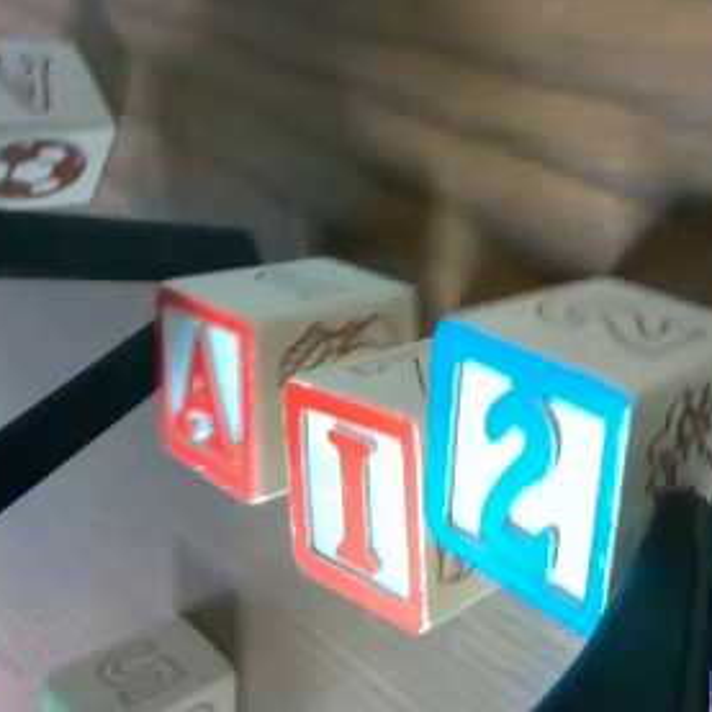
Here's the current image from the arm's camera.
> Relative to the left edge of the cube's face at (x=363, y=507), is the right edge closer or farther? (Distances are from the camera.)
Closer
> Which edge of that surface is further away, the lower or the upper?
Lower
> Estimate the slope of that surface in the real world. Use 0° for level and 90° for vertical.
4 deg
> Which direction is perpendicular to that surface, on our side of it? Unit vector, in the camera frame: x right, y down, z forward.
[-0.78, 0.24, -0.58]
